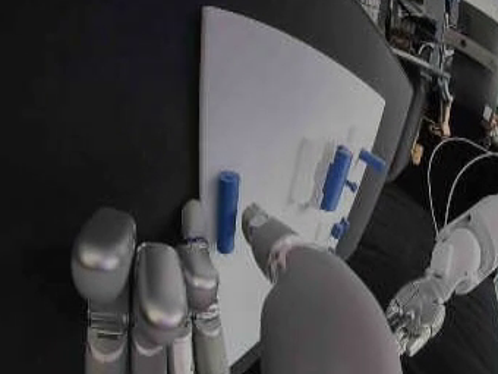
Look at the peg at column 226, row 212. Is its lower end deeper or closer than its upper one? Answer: deeper
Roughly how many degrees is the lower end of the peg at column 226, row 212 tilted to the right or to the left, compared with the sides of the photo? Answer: left by 3 degrees
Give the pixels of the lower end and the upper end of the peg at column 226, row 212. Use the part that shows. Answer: column 224, row 254 and column 228, row 170
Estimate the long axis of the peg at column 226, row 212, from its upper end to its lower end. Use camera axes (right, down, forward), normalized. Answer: (-0.12, 0.90, 0.42)
